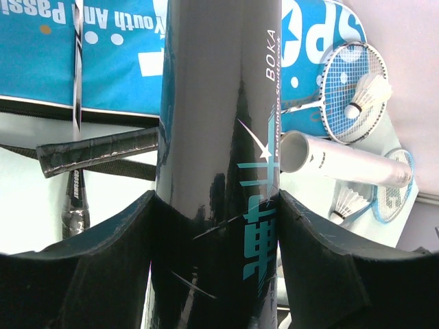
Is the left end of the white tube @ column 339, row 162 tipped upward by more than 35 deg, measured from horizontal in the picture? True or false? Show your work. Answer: Ends: left column 279, row 147; right column 411, row 179
Result: false
